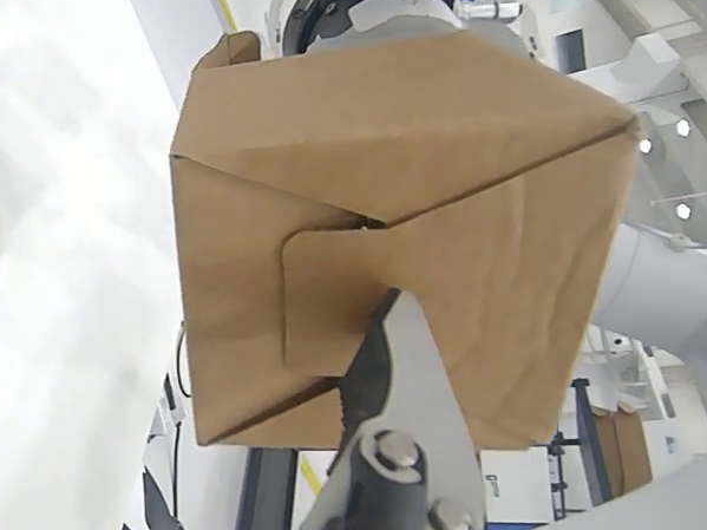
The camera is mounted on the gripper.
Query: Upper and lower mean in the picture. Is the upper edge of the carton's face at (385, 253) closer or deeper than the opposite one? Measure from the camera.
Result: Closer
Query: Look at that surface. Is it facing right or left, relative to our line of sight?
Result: Right
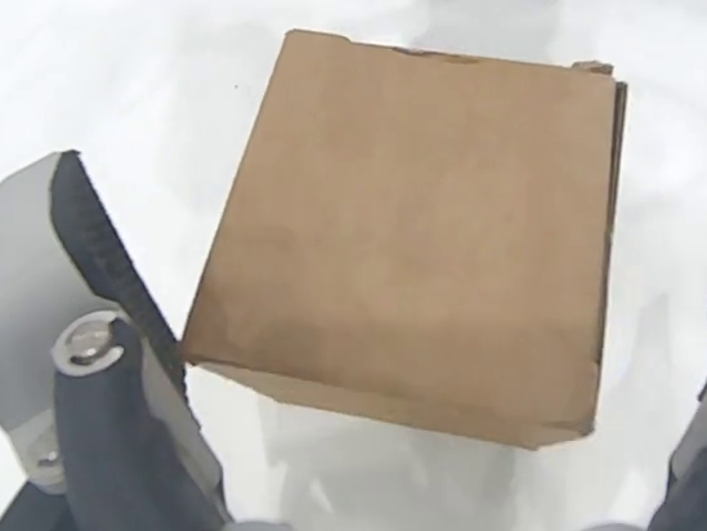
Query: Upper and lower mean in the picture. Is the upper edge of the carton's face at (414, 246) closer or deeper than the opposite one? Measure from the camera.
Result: Deeper
